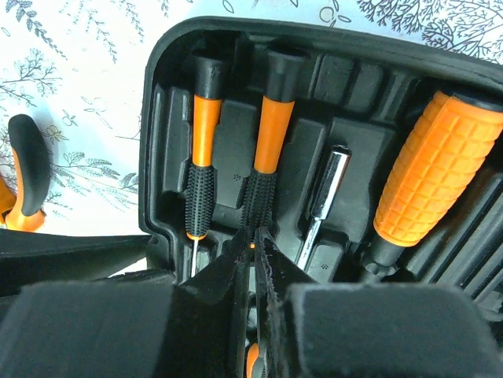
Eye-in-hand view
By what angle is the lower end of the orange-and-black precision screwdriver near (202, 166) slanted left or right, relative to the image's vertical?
left by 5°
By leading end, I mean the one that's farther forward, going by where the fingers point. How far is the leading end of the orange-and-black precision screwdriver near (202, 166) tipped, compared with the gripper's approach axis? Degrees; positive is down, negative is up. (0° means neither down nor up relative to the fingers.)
-74
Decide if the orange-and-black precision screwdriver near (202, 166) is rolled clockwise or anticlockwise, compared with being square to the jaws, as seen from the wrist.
clockwise
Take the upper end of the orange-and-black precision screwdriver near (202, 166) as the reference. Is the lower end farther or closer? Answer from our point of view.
farther
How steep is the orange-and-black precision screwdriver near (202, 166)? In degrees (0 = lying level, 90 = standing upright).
0°
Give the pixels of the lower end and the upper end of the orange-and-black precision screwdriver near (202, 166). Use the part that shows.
(193, 276) and (212, 51)
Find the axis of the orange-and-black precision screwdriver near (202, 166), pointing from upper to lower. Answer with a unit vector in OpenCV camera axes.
(-0.16, 0.83, 0.54)
